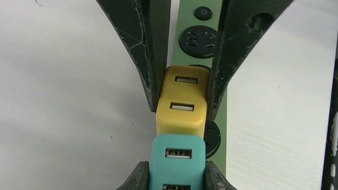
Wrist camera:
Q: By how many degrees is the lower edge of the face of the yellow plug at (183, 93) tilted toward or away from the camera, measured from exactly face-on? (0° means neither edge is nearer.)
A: toward by 32°
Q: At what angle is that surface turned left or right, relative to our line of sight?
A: right by 4°
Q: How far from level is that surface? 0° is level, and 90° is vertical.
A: 5°
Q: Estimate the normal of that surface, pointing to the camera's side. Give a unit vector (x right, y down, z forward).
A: (0.02, -0.53, -0.85)
